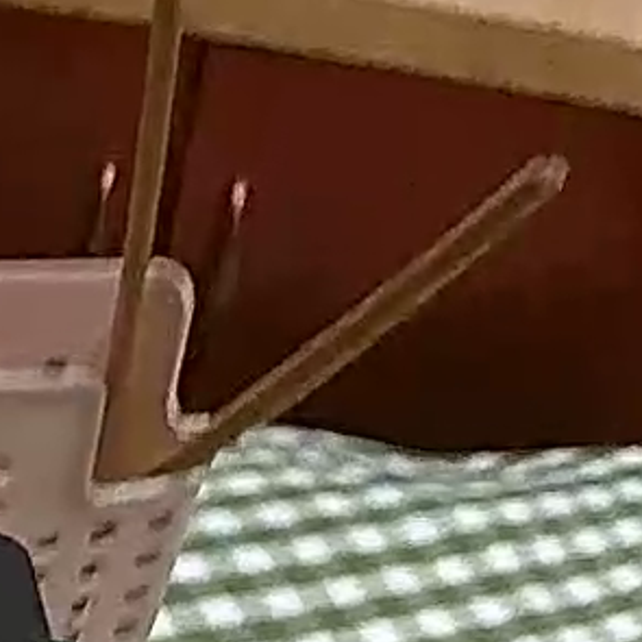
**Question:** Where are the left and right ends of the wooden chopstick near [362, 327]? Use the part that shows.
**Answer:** [149, 482] and [565, 161]

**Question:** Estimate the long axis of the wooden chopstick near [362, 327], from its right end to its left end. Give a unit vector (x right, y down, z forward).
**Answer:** (-0.67, 0.51, 0.54)

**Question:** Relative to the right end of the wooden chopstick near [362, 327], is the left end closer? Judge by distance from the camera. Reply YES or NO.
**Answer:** NO

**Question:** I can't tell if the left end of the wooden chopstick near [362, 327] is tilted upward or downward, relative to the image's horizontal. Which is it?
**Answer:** down

